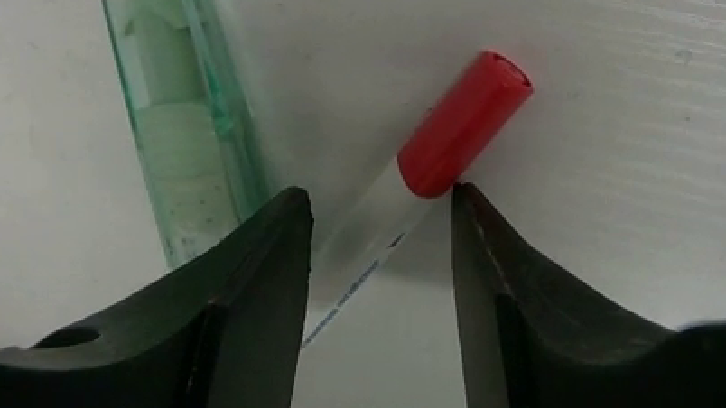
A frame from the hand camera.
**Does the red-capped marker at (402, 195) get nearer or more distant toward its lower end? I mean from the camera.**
more distant

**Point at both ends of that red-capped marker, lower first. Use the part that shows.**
(286, 332) and (513, 64)

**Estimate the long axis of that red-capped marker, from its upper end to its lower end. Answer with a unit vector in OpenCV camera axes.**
[-0.50, 0.61, 0.61]

